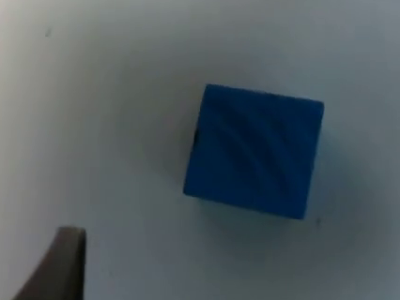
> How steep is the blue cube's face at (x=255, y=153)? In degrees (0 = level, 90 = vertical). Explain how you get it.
Normal (right, down, forward): (-0.10, -0.14, -0.99)
Up: (-0.09, -0.14, -0.99)
Result: 0°
